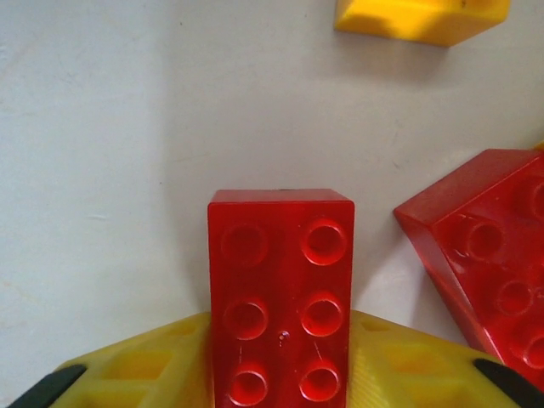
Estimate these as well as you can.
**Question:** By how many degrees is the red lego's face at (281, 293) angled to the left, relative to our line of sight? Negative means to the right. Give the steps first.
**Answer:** Normal (right, down, forward): (0.00, 0.18, -0.98)
Result: -2

